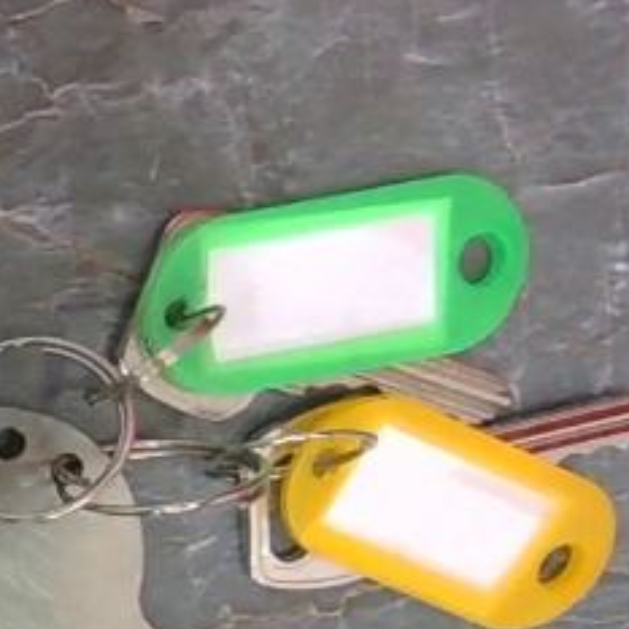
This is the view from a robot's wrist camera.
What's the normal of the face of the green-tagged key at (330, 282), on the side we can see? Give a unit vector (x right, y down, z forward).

[0.56, 0.06, -0.83]

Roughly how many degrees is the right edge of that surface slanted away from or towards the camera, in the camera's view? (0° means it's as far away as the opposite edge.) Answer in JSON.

{"direction": "away", "degrees": 34}

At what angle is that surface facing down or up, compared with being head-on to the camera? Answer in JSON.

{"direction": "down", "degrees": 2}

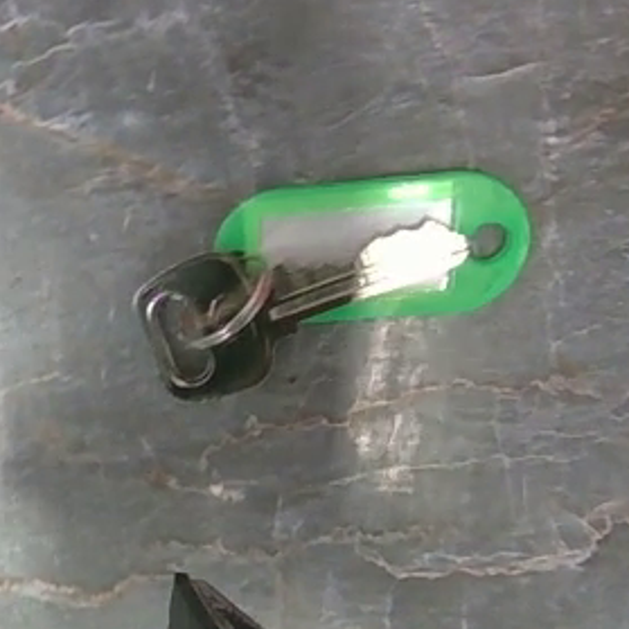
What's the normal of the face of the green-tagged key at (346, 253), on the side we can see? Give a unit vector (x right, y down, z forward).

[0.06, 0.13, -0.99]

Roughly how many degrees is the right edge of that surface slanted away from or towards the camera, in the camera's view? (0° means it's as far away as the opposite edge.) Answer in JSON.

{"direction": "away", "degrees": 5}

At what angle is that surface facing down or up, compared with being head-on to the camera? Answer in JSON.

{"direction": "down", "degrees": 4}

